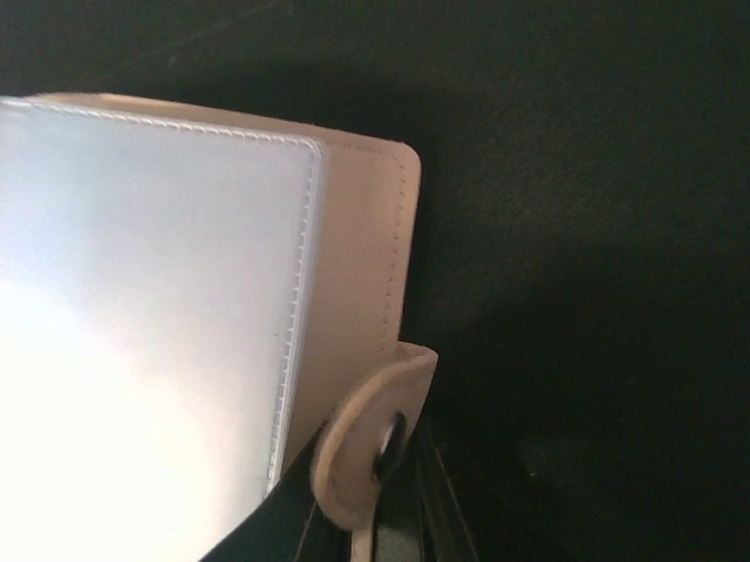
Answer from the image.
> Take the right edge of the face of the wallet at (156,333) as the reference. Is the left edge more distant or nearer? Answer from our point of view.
more distant
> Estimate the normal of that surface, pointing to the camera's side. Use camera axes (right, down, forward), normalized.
[-0.20, 0.05, -0.98]
